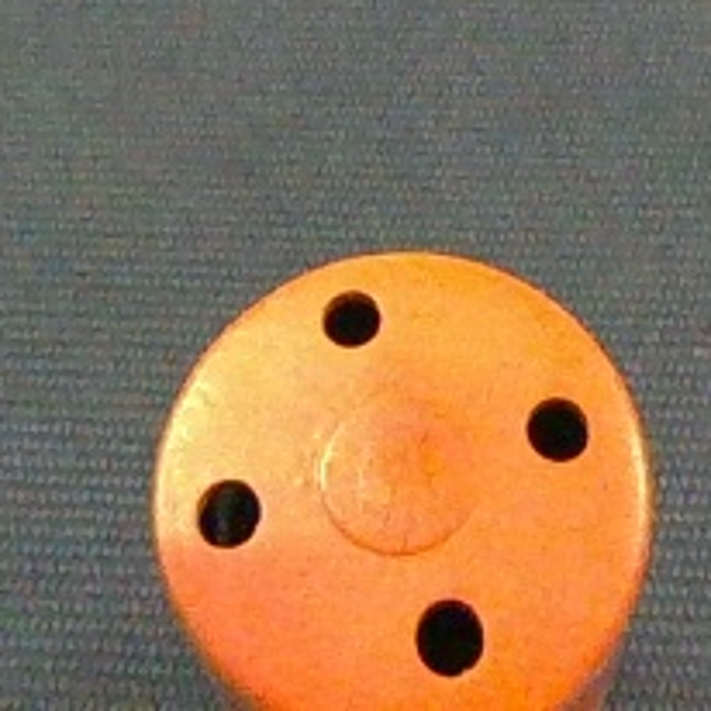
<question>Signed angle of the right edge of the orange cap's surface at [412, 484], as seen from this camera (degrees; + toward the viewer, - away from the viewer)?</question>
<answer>1</answer>
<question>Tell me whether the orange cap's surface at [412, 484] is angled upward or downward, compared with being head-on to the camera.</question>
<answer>up</answer>
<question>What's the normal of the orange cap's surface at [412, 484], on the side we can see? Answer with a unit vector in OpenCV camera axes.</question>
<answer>[-0.04, -0.43, -0.90]</answer>
